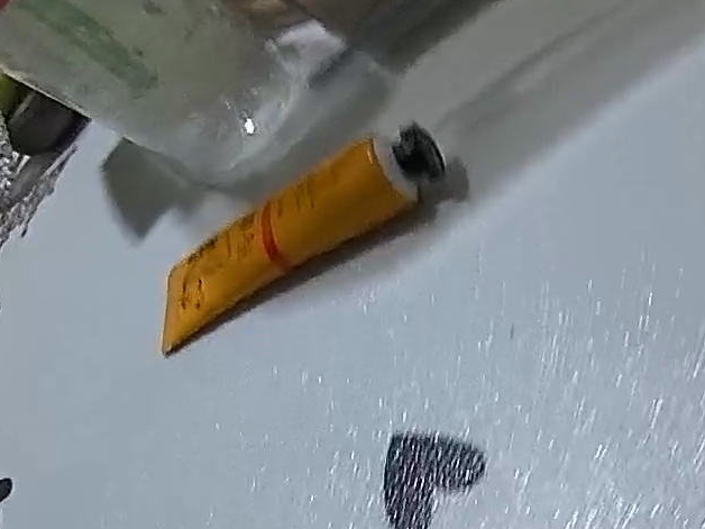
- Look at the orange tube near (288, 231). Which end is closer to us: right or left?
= right
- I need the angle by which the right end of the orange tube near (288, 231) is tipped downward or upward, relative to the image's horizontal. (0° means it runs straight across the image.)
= 32° up
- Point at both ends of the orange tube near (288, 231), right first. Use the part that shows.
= (436, 146) and (146, 328)
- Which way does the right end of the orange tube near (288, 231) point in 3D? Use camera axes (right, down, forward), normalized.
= x=0.77, y=-0.43, z=-0.48
